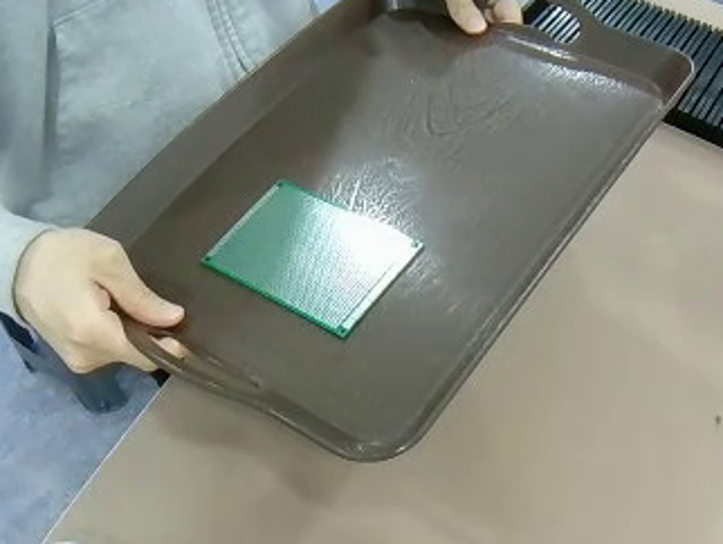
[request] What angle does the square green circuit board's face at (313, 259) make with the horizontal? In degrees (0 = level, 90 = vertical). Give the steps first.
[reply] Normal (right, down, forward): (-0.17, -0.63, -0.76)
Up: (-0.12, -0.61, -0.78)
Result: 4 degrees
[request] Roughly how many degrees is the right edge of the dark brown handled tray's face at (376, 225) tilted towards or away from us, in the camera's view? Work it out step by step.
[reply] Normal (right, down, forward): (-0.19, -0.62, -0.76)
Result: 13 degrees towards
